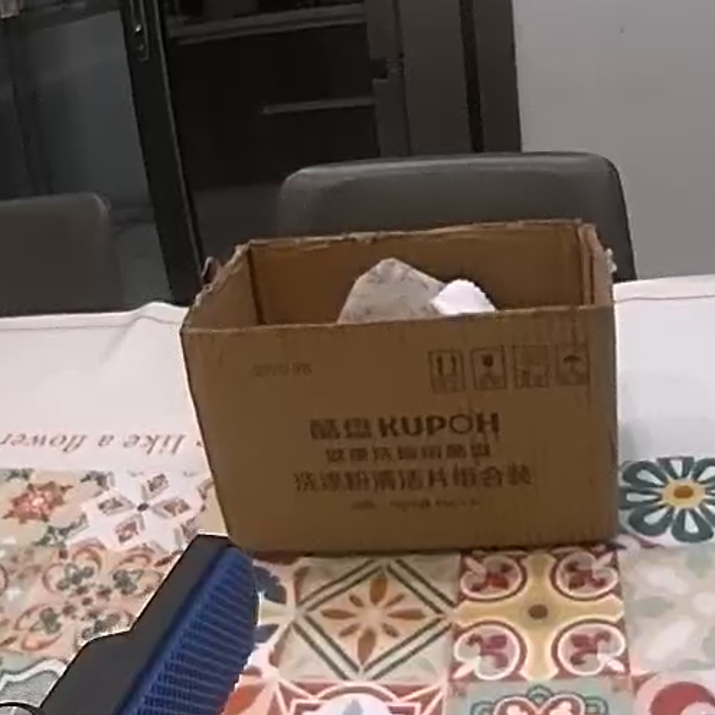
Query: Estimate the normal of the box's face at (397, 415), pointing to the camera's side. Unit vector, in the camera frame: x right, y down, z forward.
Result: [-0.16, 0.46, -0.87]
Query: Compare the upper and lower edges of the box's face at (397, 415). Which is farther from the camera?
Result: Lower.
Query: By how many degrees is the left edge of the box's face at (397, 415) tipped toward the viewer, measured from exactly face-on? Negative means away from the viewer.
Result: -8
